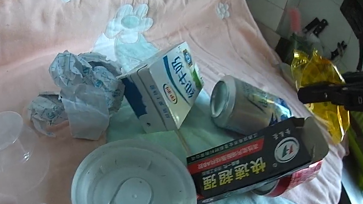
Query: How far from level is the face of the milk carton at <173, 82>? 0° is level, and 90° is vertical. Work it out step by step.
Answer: Normal (right, down, forward): (0.86, -0.20, -0.47)
Up: (0.31, -0.75, -0.58)
Result: 46 degrees
